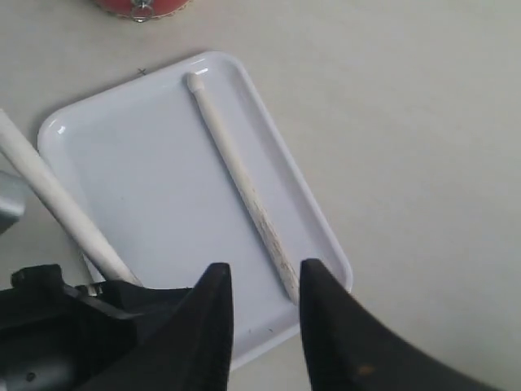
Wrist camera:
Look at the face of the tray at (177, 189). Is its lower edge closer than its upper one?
Yes.
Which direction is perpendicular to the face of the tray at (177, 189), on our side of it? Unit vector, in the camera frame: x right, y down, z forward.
[0.11, -0.18, -0.98]
